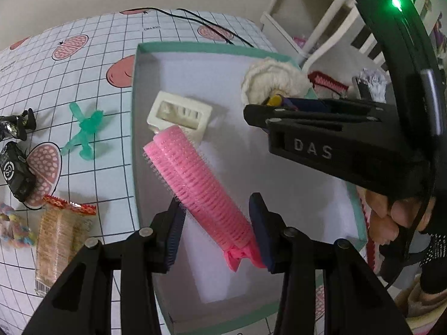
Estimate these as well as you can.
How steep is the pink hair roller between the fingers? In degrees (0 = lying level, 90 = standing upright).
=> 16°
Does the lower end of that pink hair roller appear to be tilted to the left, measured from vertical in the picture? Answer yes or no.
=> no
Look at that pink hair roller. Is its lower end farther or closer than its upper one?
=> farther
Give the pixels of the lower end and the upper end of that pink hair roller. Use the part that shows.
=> <261, 270> and <159, 131>
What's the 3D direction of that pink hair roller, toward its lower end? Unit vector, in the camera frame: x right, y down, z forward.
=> x=0.55, y=0.82, z=0.17
